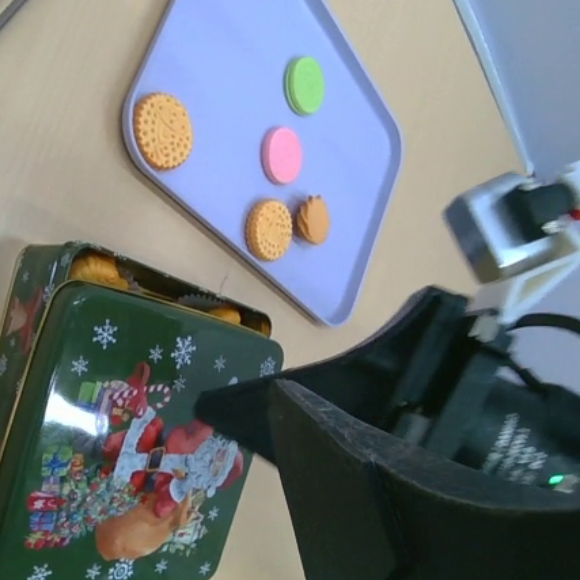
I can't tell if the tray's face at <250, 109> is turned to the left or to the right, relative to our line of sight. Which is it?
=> to the right
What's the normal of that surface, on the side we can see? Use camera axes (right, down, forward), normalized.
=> (0.81, 0.06, -0.58)
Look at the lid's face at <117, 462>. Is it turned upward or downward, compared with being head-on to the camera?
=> downward
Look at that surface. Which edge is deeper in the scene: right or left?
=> the right edge
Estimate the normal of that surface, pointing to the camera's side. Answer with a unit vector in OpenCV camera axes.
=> (0.79, 0.13, -0.60)
